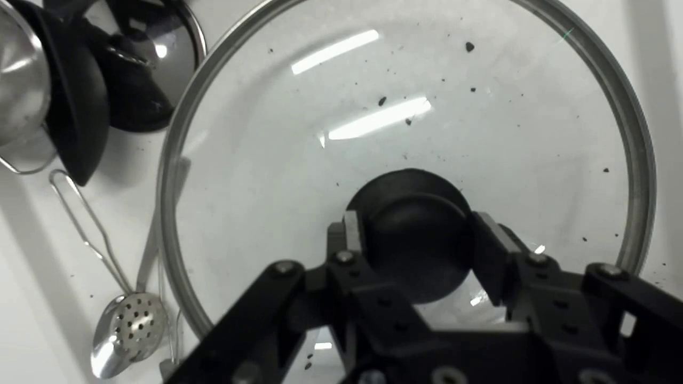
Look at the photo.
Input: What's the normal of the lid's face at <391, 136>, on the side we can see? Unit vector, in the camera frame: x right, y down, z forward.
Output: (-0.03, 0.19, -0.98)
